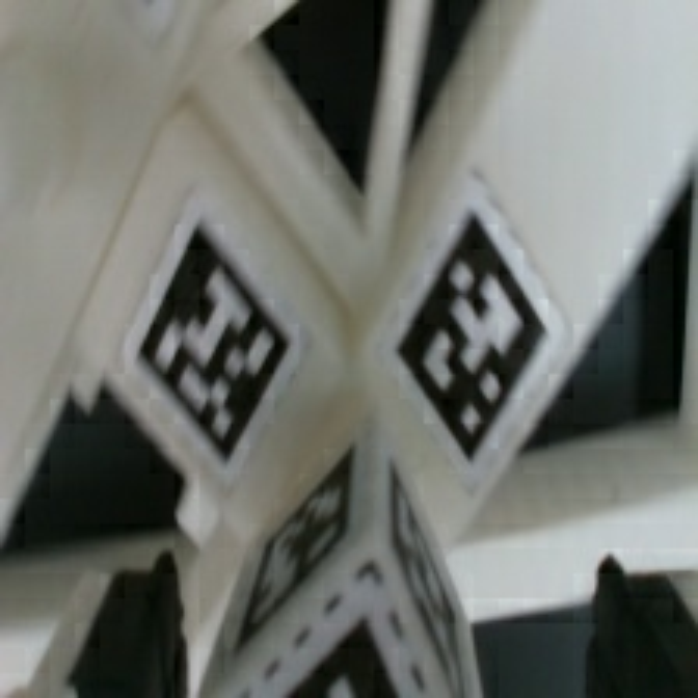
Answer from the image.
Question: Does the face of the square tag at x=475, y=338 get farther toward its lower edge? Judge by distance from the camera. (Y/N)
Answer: Y

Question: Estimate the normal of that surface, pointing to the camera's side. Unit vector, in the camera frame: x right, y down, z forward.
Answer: [-0.02, 0.39, -0.92]

